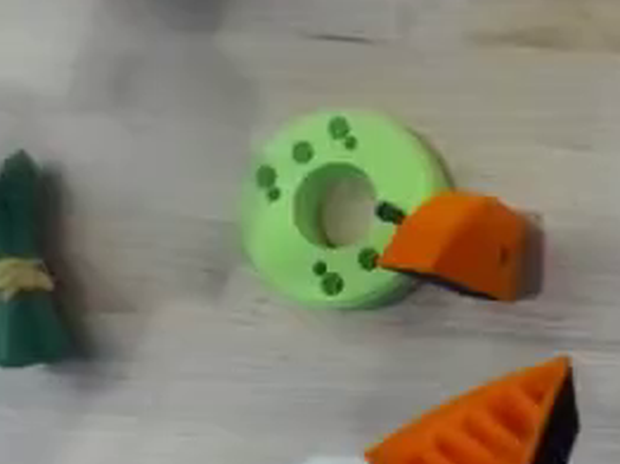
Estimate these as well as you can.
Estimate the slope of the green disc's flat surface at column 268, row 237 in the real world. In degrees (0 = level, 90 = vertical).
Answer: 0°
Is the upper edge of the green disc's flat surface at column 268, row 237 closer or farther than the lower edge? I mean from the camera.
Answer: farther
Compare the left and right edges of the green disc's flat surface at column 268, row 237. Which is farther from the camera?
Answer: left
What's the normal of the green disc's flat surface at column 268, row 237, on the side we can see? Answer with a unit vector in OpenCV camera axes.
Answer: x=-0.49, y=-0.18, z=-0.85
